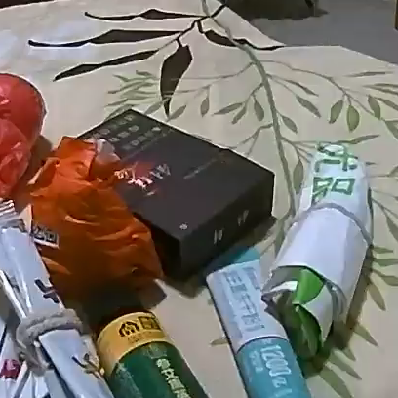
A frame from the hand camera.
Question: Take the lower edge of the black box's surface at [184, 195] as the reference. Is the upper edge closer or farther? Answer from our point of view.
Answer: farther

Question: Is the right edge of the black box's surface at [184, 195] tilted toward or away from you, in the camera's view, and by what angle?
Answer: toward by 7°

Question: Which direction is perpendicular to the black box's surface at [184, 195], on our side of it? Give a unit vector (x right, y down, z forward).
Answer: [-0.06, -0.79, -0.61]

